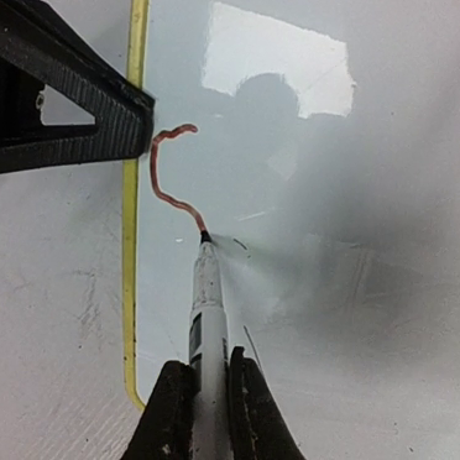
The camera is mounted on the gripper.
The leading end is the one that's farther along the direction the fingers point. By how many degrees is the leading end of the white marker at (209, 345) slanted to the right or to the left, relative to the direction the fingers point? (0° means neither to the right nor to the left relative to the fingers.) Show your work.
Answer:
Ends: upper (207, 231); lower (211, 459)
Axis, lower to upper (right, down, forward): (-0.06, -0.44, 0.90)
Fingers: (-0.05, -0.58, 0.82)
Result: 0°.
